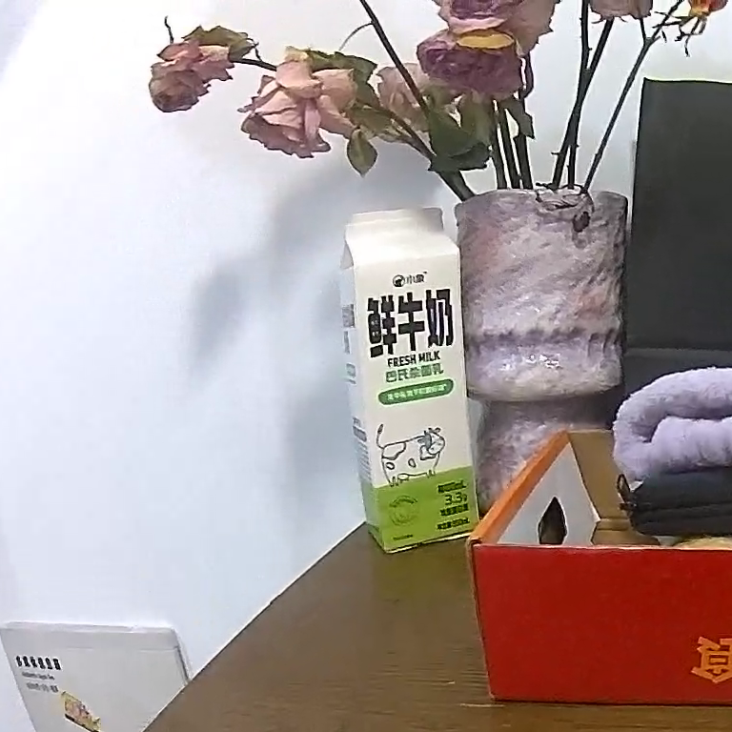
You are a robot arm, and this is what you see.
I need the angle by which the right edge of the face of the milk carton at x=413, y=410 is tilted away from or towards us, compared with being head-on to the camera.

14 deg away

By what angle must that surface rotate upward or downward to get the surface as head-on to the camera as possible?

Turn it 6 deg up

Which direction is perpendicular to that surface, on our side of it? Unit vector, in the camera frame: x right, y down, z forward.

[0.17, 0.04, -0.99]

